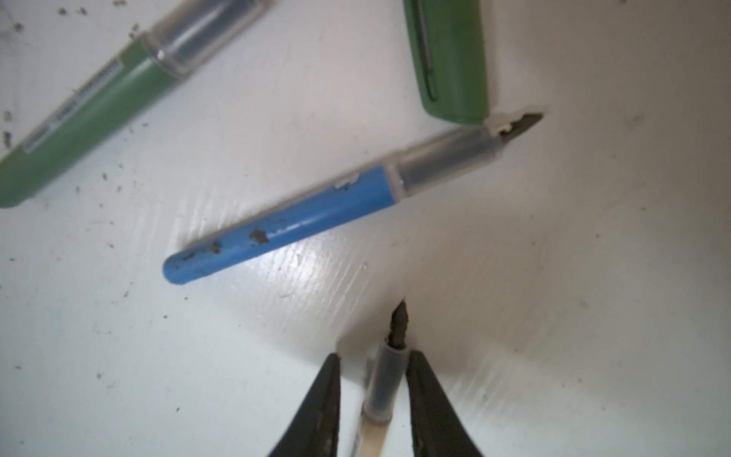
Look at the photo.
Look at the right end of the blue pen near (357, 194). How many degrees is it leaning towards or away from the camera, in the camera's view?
Towards the camera by 12 degrees
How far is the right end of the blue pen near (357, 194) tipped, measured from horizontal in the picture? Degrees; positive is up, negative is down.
23
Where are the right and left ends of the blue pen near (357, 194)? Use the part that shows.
(542, 116) and (165, 276)
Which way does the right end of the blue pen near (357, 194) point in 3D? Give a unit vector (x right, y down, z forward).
(0.92, -0.35, -0.14)
